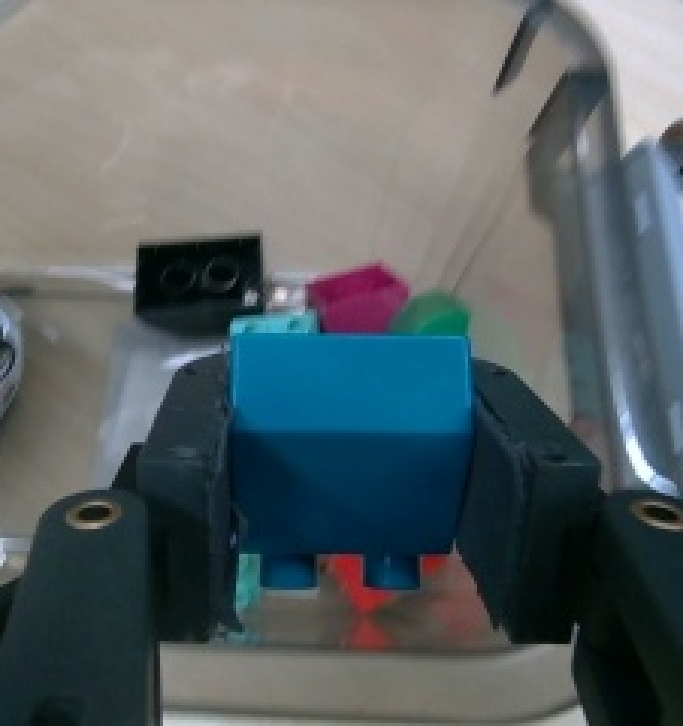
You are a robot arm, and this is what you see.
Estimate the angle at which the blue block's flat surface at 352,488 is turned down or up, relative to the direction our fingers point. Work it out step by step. Normal (right, down, forward): x=0.04, y=0.40, z=-0.92
Fingers: x=-0.09, y=-0.31, z=0.95
Result: down by 5 deg
